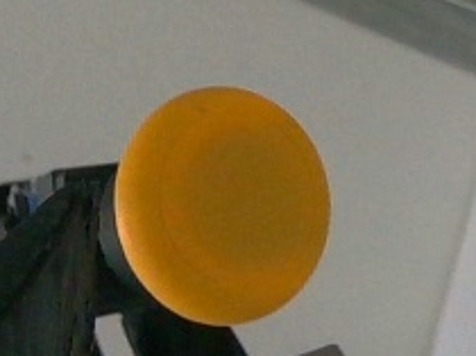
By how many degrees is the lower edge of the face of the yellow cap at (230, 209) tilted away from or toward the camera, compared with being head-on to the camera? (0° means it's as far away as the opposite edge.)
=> Toward the camera by 6 deg
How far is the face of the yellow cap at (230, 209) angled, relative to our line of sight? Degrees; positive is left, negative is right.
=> -29
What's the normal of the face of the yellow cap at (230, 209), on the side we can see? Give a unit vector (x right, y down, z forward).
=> x=0.50, y=-0.11, z=-0.86
